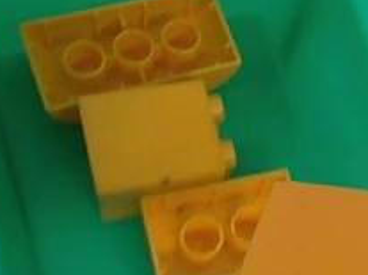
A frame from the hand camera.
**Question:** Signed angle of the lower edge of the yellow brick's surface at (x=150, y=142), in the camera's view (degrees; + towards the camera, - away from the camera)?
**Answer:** 19

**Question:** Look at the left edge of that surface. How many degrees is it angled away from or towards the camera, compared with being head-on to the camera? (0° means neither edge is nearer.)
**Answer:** Towards the camera by 1°.

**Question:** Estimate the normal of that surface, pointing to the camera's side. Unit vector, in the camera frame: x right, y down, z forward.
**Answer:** x=0.06, y=-0.34, z=-0.94

